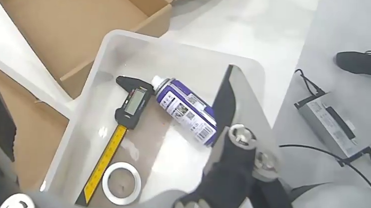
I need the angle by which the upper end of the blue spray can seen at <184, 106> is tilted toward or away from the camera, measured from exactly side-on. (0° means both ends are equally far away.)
7 deg away from the camera
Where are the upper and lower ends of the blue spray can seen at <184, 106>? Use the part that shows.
<154, 76> and <217, 140>
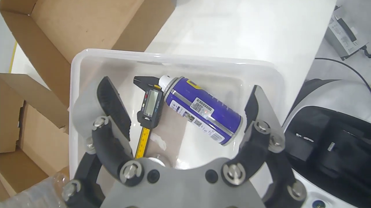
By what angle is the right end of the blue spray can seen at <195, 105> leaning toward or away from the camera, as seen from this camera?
3 deg toward the camera
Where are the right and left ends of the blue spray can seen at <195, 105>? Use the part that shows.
<236, 135> and <159, 78>
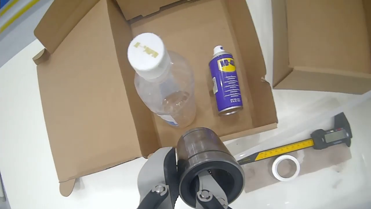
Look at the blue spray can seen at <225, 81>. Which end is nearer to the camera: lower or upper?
The lower end
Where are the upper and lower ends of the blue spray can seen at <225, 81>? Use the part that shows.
<218, 45> and <231, 113>
